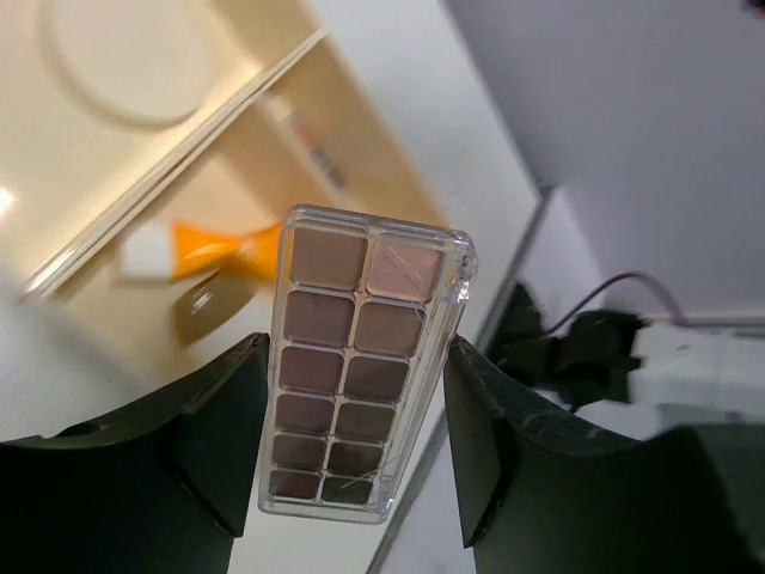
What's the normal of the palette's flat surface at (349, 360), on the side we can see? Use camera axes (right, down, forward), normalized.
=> [0.04, 0.49, -0.87]
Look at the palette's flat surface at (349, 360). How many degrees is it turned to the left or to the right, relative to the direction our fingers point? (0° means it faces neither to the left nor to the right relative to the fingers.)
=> to the right by 2 degrees
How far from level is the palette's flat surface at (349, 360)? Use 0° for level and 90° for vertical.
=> 53 degrees
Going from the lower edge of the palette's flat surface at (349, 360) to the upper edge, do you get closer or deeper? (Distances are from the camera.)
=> closer
